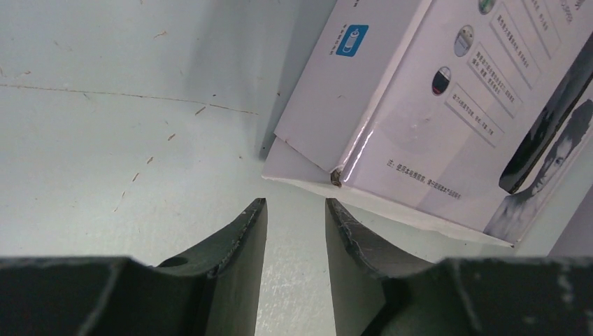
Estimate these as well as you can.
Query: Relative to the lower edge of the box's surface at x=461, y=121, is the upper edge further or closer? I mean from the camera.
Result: closer
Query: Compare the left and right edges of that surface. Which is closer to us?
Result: left
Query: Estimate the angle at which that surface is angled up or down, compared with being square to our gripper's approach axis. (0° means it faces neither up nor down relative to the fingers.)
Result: up by 24 degrees
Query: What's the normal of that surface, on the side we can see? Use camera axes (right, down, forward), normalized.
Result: [0.50, 0.37, -0.79]
